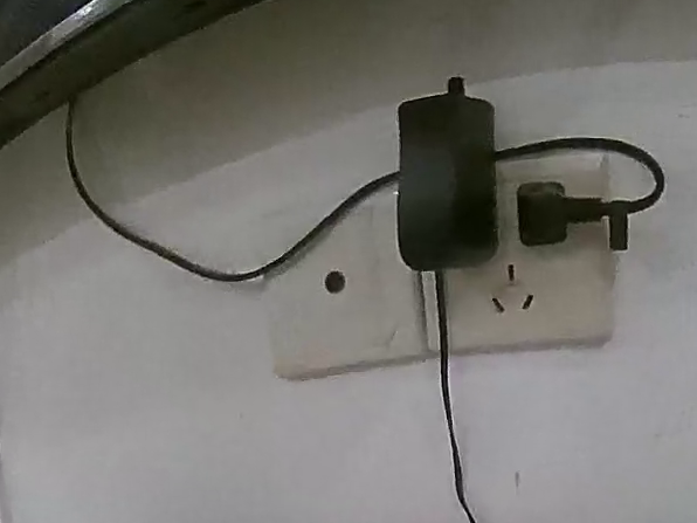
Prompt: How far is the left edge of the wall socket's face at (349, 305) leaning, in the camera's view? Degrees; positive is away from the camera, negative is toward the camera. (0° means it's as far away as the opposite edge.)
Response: 29

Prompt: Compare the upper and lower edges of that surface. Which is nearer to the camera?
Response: Upper.

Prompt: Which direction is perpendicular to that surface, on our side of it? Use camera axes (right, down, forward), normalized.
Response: [-0.48, 0.08, -0.87]

